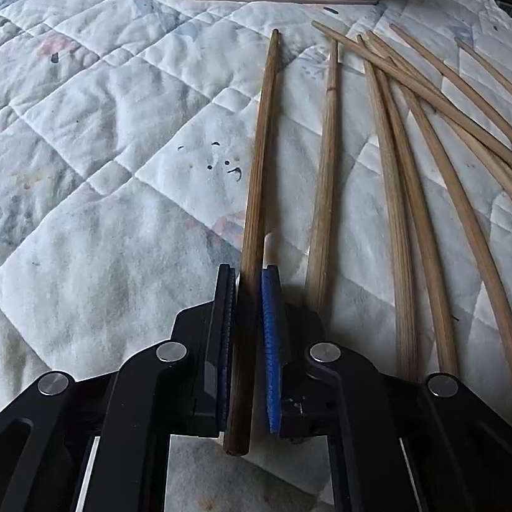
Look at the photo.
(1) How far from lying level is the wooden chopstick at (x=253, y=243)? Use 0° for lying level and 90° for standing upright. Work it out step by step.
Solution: Ends: upper (x=271, y=29); lower (x=232, y=454)
Axis, lower to upper (right, down, forward): [0.07, -0.87, 0.49]
Up: [0.15, -0.48, -0.87]
Result: 0 degrees
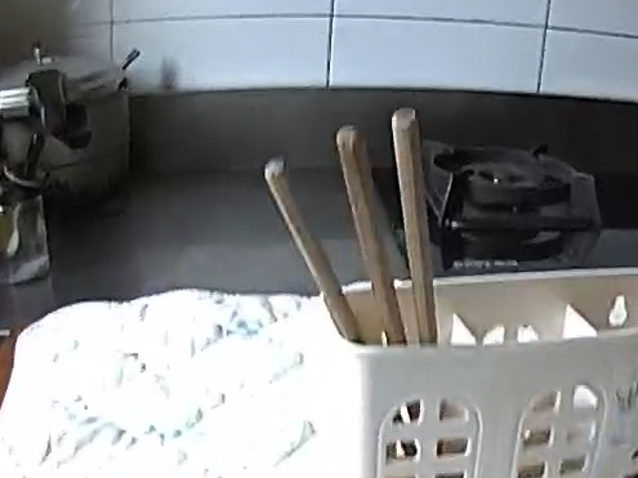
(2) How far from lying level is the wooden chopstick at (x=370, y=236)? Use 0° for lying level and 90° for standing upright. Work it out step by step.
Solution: Ends: upper (x=344, y=126); lower (x=398, y=345)
Axis, lower to upper (right, down, forward): [-0.23, -0.71, -0.66]
Up: [0.00, -0.94, -0.34]
Result: 64 degrees
